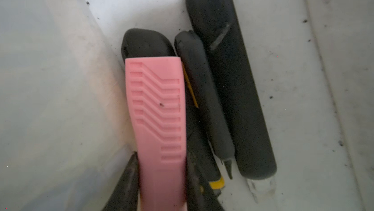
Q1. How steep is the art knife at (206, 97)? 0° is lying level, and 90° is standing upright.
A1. 3 degrees

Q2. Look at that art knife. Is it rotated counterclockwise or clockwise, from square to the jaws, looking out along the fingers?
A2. counterclockwise

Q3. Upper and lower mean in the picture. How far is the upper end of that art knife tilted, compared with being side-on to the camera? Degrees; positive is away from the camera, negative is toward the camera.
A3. -21

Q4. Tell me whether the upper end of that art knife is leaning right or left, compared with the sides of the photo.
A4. left

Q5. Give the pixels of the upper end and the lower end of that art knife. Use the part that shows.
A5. (185, 30) and (232, 178)

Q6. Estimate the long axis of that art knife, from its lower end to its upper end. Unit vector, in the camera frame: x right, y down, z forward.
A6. (-0.30, -0.90, -0.30)

